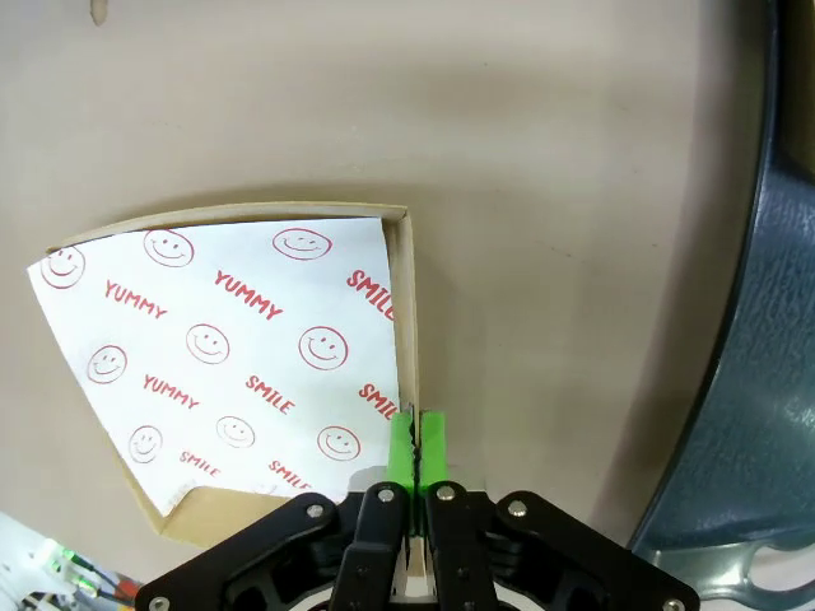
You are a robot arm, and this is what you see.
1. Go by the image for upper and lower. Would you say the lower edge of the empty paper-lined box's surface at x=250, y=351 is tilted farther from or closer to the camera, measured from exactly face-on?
Farther.
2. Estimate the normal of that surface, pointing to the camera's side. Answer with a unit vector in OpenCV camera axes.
x=-0.06, y=0.42, z=-0.90
